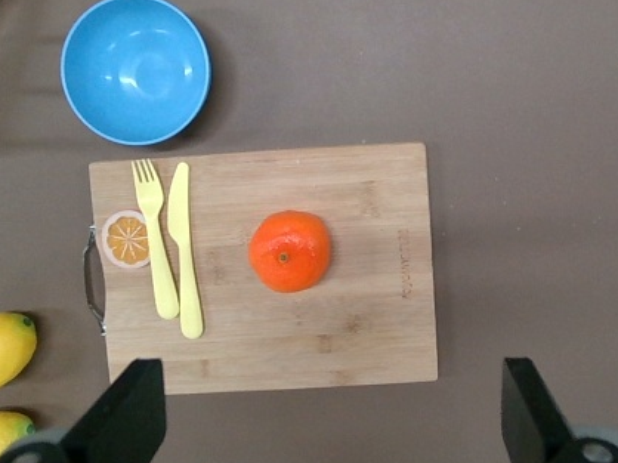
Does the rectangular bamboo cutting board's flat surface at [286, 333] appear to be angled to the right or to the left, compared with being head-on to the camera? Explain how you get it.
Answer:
Normal (right, down, forward): x=-0.12, y=0.20, z=-0.97
Result: to the left
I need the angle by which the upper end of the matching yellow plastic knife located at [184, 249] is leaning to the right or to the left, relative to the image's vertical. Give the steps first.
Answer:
Ends: upper [174, 162]; lower [194, 338]
Result: to the left by 6 degrees
